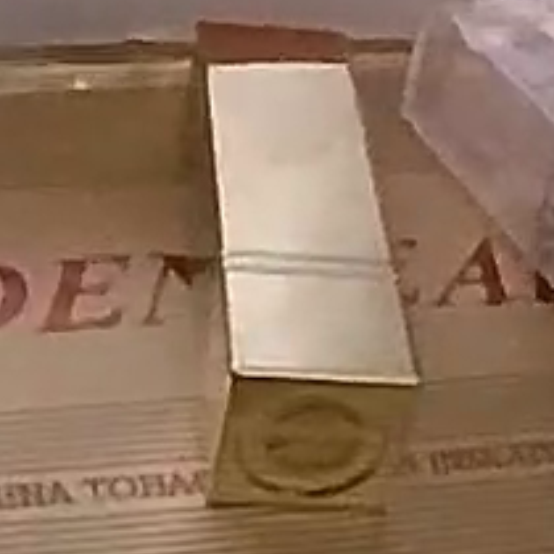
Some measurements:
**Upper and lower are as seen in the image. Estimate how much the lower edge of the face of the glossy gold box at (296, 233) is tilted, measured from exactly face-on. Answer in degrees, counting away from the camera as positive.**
-51

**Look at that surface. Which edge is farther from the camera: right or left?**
the right edge

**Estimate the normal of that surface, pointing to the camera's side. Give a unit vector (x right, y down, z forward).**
x=0.18, y=-0.75, z=-0.64

